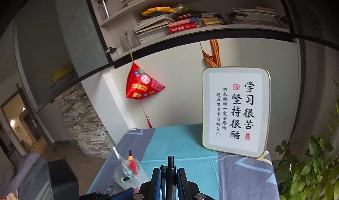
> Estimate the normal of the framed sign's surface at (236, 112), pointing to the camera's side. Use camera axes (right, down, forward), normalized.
(-0.59, 0.03, -0.81)
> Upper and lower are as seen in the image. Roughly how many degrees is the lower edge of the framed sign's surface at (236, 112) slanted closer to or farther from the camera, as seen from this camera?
5° farther from the camera
